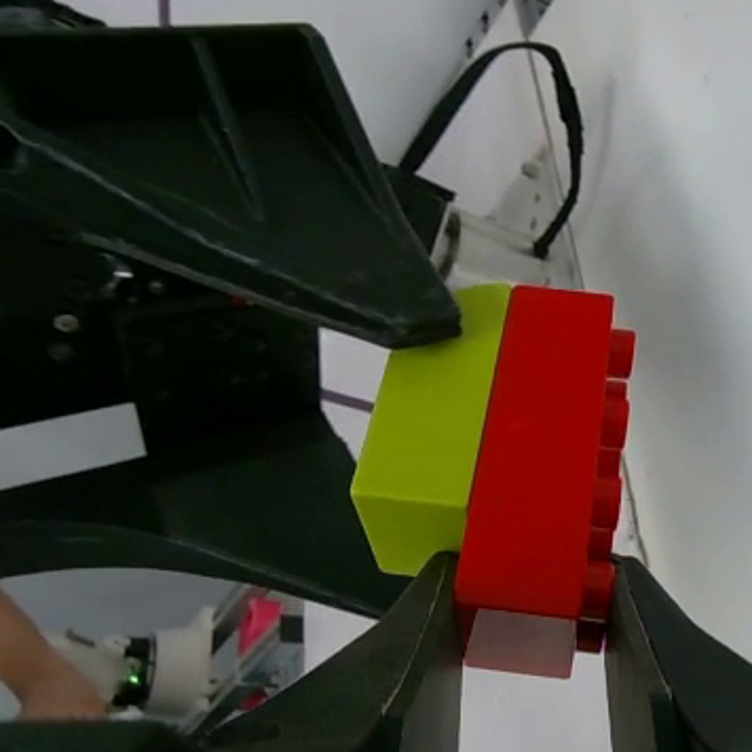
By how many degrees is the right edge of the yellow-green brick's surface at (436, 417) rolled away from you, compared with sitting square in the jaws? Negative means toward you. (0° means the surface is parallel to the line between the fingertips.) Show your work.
Normal (right, down, forward): [-0.17, -0.54, -0.82]
Line between the fingertips: [0.98, -0.01, -0.20]
Result: 0
